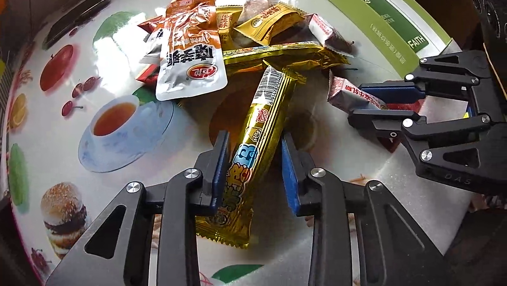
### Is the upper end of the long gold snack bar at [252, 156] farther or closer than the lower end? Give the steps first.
Ends: upper [281, 67]; lower [221, 243]
Axis, lower to upper (right, down, forward): [0.31, -0.93, 0.21]
Result: Farther.

